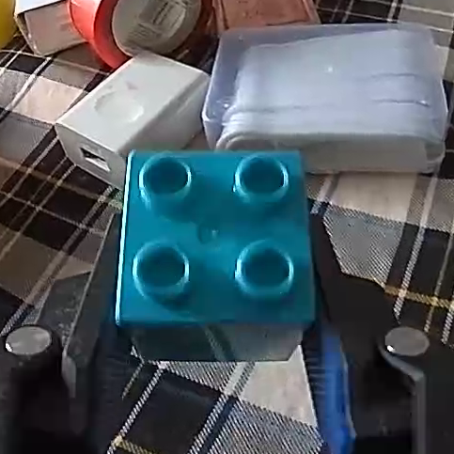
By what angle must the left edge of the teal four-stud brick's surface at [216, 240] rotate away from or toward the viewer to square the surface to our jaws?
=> turn it toward the viewer by 1 deg
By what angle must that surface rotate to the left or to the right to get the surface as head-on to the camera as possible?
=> 0 deg
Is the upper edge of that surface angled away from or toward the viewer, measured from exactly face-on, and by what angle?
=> away by 16 deg
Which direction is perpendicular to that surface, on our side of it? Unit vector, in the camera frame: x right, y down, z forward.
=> x=0.02, y=-0.30, z=-0.95
